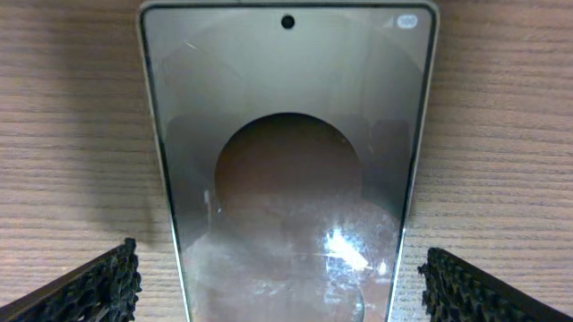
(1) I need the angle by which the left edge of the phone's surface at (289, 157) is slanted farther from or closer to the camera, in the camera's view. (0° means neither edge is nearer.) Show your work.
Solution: Normal (right, down, forward): x=0.02, y=0.35, z=-0.94
Result: 2 degrees closer.
